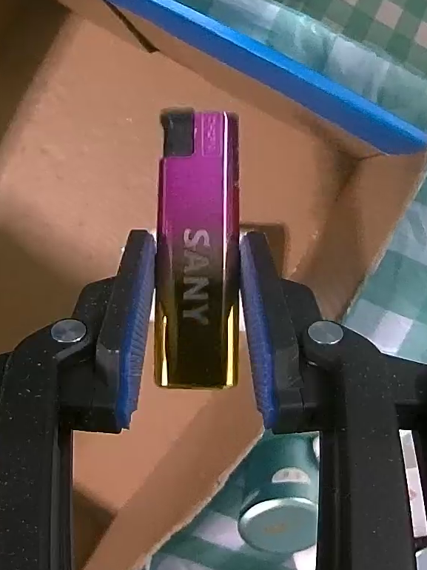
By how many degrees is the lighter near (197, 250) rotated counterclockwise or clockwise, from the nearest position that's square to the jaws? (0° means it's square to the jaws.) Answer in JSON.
{"direction": "none", "degrees": 0}

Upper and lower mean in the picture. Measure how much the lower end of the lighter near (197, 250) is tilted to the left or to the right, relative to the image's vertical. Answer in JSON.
{"direction": "none", "degrees": 0}

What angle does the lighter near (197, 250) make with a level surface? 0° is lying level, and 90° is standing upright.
4°.

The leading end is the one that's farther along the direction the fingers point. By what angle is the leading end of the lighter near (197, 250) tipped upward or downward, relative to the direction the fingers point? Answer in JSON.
{"direction": "up", "degrees": 65}

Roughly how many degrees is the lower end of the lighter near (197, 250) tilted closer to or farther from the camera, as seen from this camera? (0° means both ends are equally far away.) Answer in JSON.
{"direction": "farther", "degrees": 5}

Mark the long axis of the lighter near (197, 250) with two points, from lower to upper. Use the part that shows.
(197, 389) and (196, 109)

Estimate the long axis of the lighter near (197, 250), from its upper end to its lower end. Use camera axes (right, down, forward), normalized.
[0.00, 0.99, 0.15]

